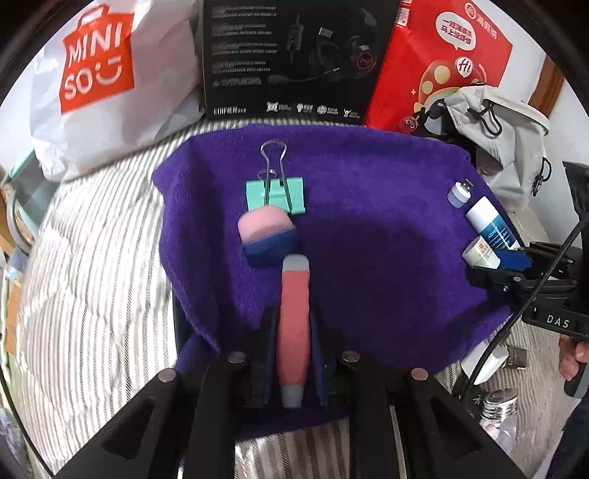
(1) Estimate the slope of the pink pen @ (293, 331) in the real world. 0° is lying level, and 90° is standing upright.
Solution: 13 degrees.
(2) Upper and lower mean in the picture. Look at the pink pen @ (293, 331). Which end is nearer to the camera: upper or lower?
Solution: Lower.
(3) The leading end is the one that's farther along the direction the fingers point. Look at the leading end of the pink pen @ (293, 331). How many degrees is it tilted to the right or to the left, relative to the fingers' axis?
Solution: Right by 2 degrees.
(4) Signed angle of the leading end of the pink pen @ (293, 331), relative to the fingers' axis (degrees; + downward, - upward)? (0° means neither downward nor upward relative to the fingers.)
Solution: -33
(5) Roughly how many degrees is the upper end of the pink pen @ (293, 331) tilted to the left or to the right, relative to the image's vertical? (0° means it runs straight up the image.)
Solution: Right by 1 degree.
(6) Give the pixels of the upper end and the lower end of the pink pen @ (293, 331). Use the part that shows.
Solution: (294, 254) and (292, 408)
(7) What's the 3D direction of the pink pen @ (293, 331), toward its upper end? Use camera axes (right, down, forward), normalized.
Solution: [0.01, -0.70, 0.72]
